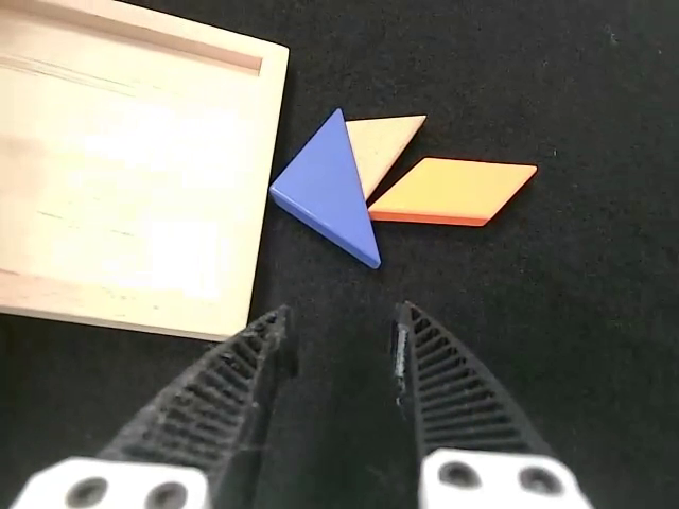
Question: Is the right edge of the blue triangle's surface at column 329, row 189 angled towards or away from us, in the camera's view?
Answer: Away

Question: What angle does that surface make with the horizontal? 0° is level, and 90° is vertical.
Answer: 2°

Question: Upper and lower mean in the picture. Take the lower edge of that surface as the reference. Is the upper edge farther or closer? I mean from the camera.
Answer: Farther

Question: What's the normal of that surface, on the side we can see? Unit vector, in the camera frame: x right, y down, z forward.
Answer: (0.16, -0.38, -0.91)

